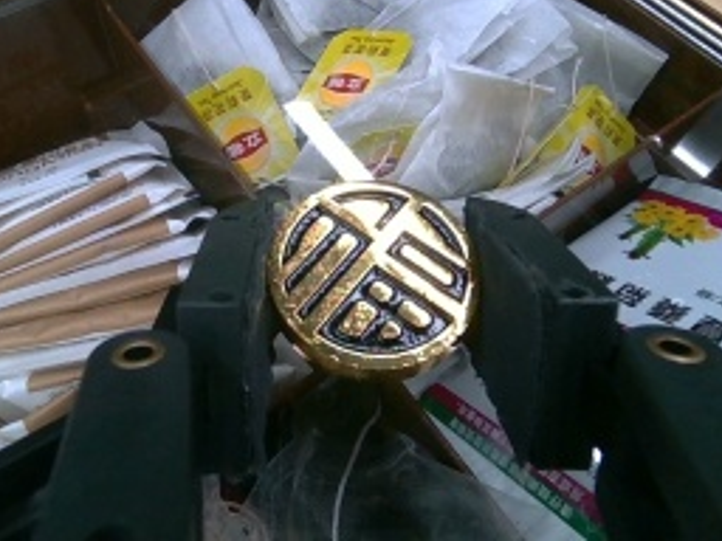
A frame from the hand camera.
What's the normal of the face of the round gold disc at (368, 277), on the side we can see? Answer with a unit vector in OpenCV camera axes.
x=0.00, y=-0.47, z=-0.88
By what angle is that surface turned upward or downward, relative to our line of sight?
27° upward
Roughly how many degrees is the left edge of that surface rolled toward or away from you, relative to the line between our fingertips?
4° away from me
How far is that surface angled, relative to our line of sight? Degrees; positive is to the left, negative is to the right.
-1
